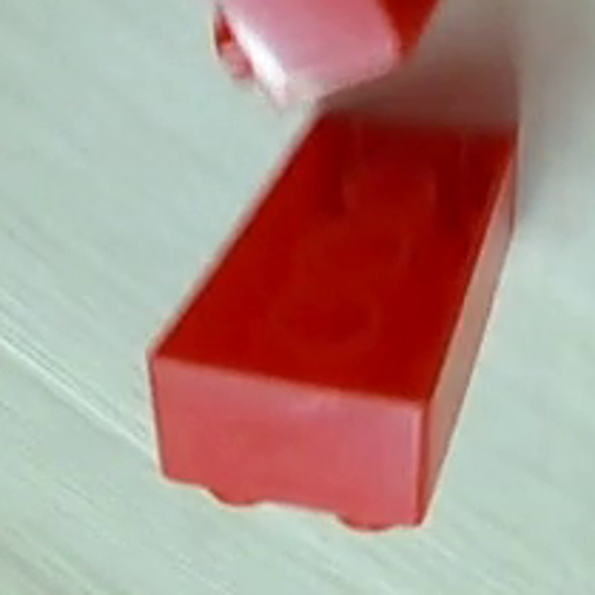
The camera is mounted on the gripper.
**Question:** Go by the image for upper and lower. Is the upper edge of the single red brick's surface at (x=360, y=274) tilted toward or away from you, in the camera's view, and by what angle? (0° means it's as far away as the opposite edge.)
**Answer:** Away from me by 56 degrees.

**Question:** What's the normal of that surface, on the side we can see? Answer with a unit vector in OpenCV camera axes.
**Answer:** (0.00, -0.82, -0.57)

